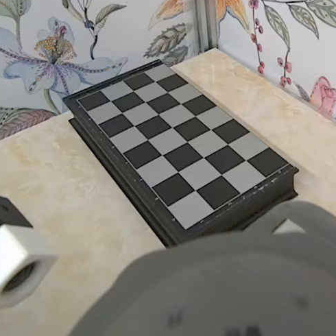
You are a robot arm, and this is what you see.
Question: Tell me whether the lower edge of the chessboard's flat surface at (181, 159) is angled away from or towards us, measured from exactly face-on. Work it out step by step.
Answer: Normal (right, down, forward): x=-0.11, y=-0.75, z=-0.65
Result: towards us

